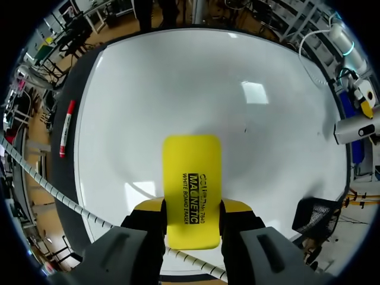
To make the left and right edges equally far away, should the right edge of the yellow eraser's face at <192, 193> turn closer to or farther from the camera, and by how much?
turn it farther from the camera by 1°

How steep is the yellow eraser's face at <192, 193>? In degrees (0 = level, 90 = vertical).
3°

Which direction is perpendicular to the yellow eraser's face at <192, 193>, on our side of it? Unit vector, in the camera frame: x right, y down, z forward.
(-0.03, -0.20, -0.98)

